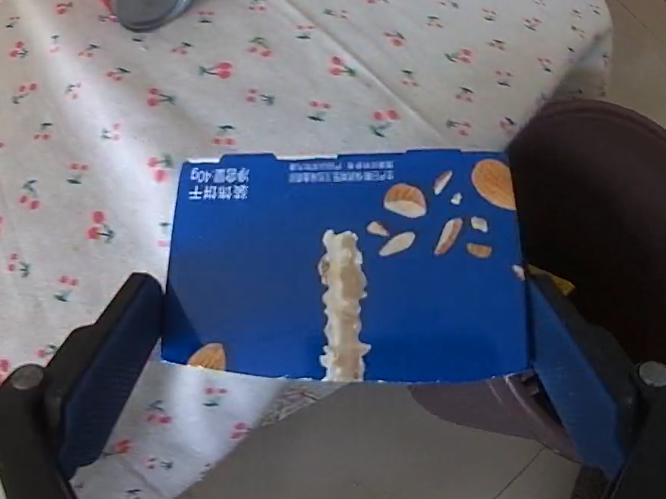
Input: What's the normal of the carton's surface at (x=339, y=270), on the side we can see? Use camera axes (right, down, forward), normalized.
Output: [-0.12, -0.24, -0.96]
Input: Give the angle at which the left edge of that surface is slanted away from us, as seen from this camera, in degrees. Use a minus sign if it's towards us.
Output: 6
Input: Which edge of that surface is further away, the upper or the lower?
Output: Upper
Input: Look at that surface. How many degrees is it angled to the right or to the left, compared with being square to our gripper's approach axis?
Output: Left by 9°
